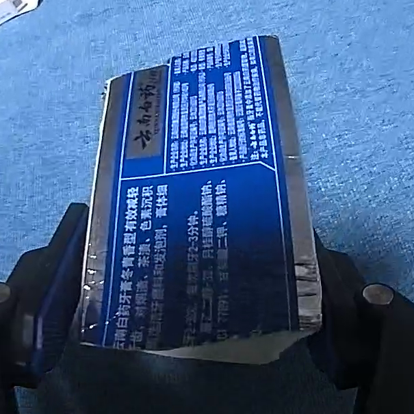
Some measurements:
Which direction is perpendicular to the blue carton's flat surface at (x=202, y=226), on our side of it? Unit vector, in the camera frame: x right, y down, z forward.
(-0.17, -0.51, -0.84)
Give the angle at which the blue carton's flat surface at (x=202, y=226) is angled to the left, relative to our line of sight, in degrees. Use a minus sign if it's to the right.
12
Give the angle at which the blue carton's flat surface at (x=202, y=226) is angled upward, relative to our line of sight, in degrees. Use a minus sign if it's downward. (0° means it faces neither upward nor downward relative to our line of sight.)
29
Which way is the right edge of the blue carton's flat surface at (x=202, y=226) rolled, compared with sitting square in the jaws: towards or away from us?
Towards
